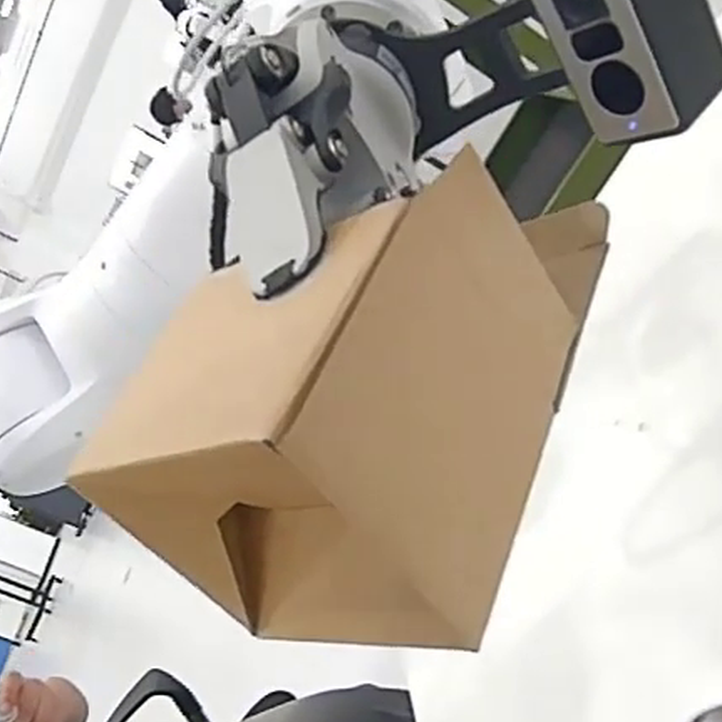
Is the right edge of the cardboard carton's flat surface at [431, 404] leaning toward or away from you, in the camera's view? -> Away.
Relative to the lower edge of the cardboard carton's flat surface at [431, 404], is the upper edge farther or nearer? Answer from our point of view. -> Farther.
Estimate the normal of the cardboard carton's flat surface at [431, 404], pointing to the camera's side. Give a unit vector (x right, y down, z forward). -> x=0.70, y=-0.21, z=-0.68
